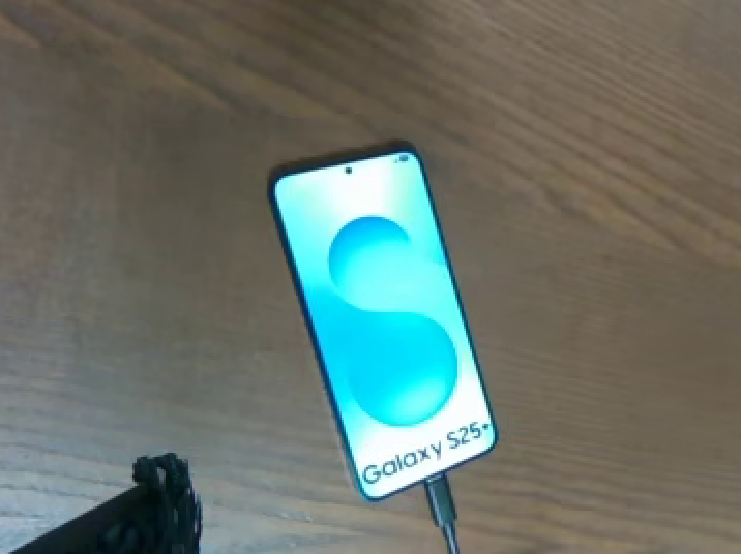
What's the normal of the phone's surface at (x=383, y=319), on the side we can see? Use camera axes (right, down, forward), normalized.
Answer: [0.26, -0.06, -0.96]
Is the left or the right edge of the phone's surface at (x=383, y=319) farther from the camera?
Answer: right
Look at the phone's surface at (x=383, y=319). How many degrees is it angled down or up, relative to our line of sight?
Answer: 0°
